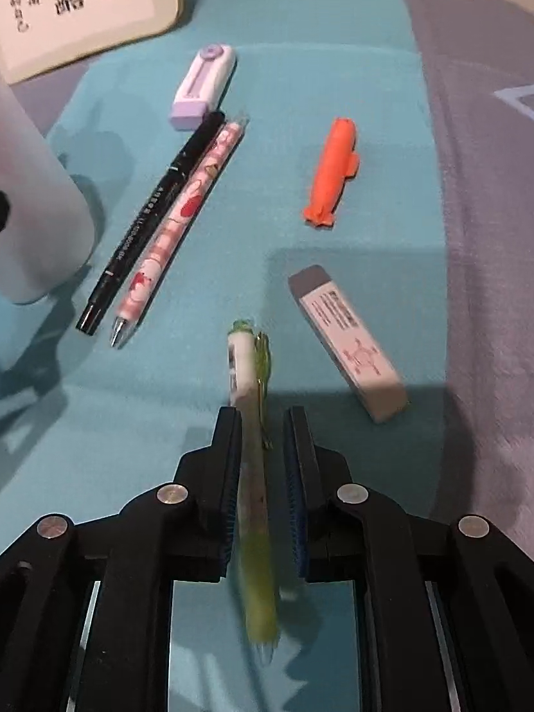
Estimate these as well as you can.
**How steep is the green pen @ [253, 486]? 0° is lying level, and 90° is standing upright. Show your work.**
Ends: upper [247, 320]; lower [260, 647]
Axis, lower to upper (right, down, forward): (-0.04, -0.95, 0.30)
Up: (-0.10, -0.26, -0.96)
Result: 2 degrees.

